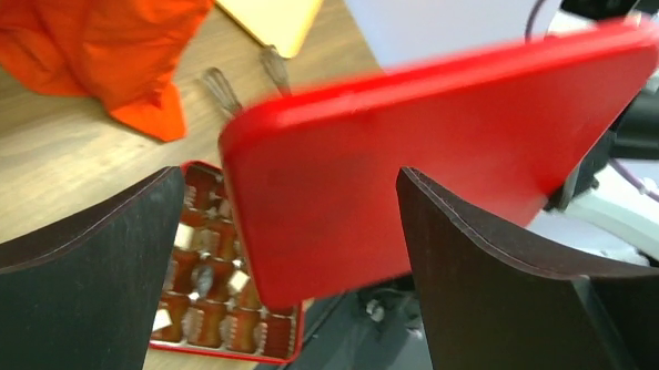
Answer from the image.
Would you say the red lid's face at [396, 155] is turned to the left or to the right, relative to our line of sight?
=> Right.
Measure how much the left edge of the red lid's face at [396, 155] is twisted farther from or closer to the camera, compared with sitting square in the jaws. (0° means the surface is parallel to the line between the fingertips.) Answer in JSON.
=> {"direction": "closer", "degrees": 16}
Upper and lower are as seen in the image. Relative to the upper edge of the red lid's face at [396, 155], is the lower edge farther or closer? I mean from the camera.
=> Farther.
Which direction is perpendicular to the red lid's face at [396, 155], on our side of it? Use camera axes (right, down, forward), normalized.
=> [0.31, 0.81, -0.50]
